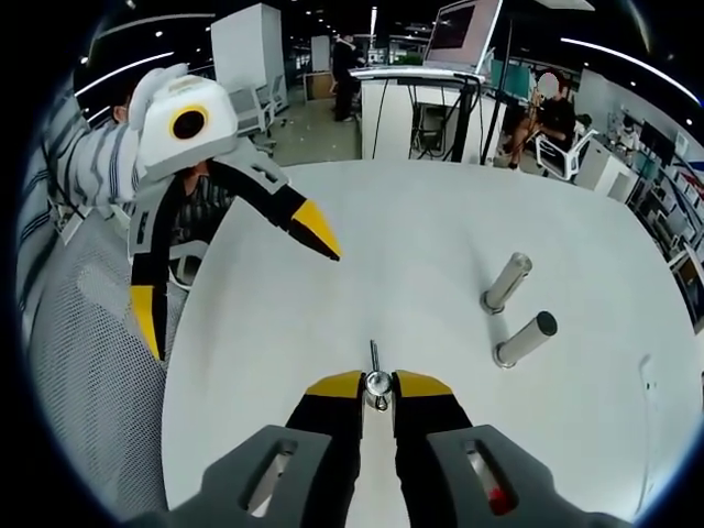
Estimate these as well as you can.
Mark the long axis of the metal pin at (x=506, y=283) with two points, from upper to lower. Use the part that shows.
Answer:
(x=526, y=255) and (x=485, y=310)
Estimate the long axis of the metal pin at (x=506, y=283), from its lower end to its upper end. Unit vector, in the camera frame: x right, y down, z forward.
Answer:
[-0.04, -0.64, -0.76]
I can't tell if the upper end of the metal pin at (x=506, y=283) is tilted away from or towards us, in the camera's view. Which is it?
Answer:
towards
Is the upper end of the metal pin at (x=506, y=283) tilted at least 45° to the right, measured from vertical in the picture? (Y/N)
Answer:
N
